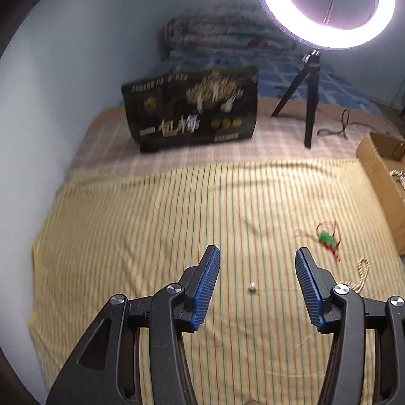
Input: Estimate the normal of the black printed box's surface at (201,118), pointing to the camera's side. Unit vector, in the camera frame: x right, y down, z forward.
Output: (0.09, 0.70, -0.71)
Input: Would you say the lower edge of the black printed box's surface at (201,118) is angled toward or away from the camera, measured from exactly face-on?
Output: Away.
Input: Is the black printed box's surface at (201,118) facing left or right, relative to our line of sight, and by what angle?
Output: Right by 3°.
